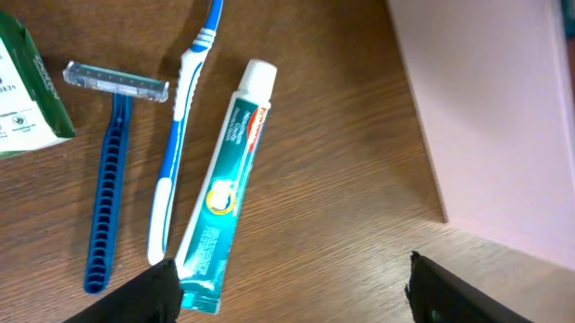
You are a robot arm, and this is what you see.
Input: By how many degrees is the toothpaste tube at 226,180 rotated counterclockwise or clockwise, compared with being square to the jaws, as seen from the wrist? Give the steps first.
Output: Ends: upper 264,61; lower 186,308
Axis, lower to upper (right, down, forward): (0.31, -0.95, -0.03)
Fingers: (0.03, -0.42, 0.91)
Result: 19 deg CW
